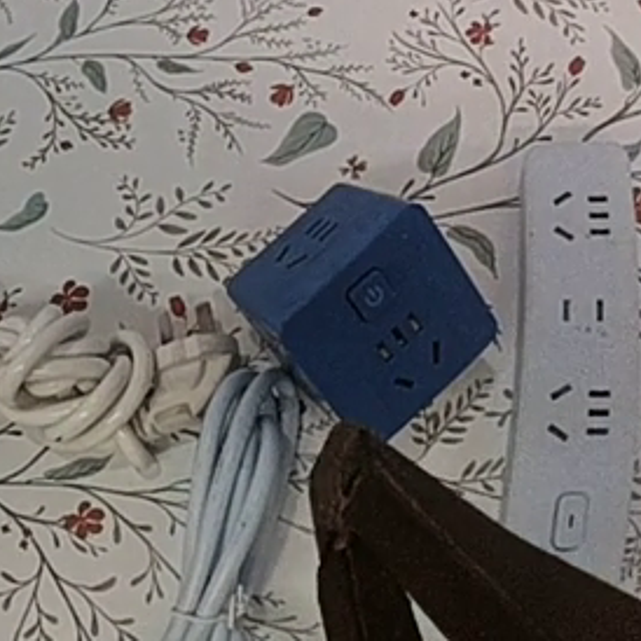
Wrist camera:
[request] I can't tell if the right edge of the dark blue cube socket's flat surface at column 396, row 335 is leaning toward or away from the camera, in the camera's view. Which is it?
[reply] Away.
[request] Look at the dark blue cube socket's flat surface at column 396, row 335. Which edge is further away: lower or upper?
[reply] Lower.
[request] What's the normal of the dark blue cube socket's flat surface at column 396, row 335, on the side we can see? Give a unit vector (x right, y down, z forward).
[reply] (0.37, 0.27, -0.89)
